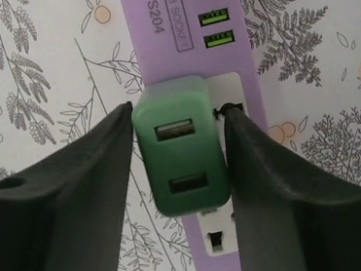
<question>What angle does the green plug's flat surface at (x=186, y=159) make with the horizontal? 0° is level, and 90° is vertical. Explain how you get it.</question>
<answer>Normal (right, down, forward): x=0.00, y=0.26, z=-0.97
Up: x=0.01, y=0.32, z=-0.95
Result: 4 deg</answer>
